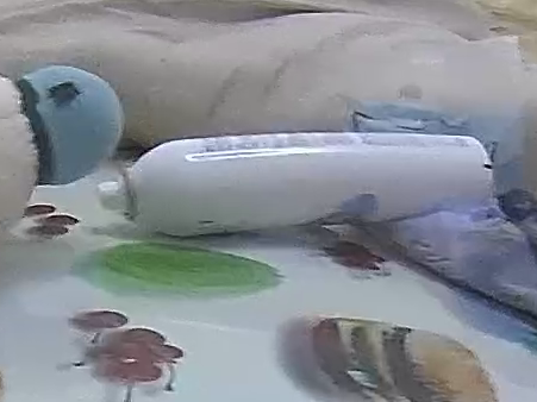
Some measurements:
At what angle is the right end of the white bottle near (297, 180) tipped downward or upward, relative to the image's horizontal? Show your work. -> Ends: right (492, 174); left (102, 204)
Result: upward by 4°
